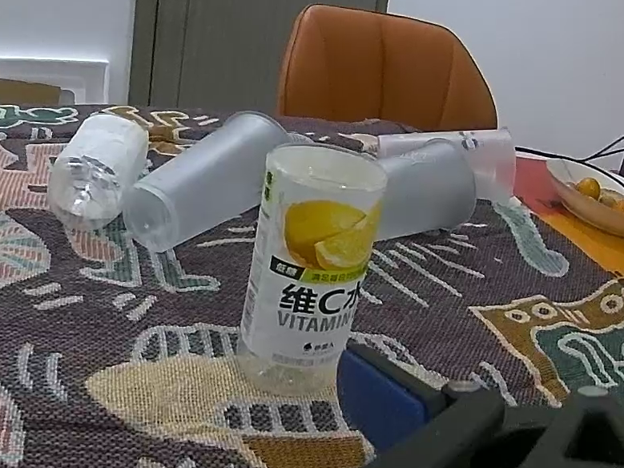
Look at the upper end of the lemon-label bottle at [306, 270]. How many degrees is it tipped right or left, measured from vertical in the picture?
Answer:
12° right
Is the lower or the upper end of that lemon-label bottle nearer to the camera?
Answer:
the upper end
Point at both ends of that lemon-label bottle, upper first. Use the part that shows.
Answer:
[330, 147] and [277, 392]
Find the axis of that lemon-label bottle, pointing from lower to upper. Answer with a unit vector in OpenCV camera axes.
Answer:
[0.19, -0.90, -0.39]
